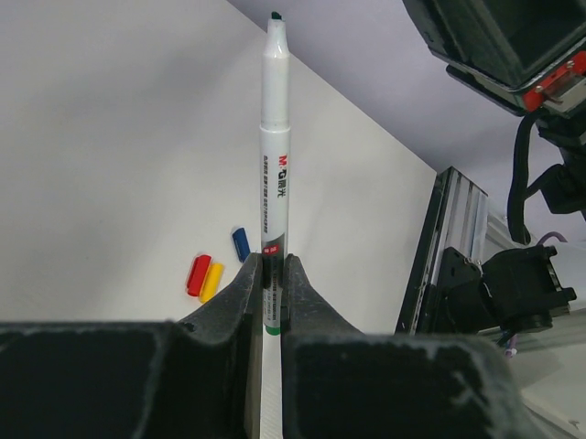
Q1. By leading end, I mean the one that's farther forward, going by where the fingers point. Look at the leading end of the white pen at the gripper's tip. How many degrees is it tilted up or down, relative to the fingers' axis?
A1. Up by 75 deg

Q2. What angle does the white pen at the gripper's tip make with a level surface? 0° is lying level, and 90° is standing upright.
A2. 54 deg

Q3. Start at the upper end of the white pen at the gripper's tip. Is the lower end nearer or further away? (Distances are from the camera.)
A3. Further away

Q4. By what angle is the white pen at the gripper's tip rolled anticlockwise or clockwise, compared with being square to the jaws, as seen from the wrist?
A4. Clockwise by 3 deg

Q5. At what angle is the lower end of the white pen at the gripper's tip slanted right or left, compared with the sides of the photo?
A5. Left by 1 deg

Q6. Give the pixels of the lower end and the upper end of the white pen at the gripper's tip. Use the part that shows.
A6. (272, 334) and (276, 12)

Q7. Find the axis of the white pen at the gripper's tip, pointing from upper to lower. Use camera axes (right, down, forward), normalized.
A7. x=-0.04, y=0.83, z=0.56

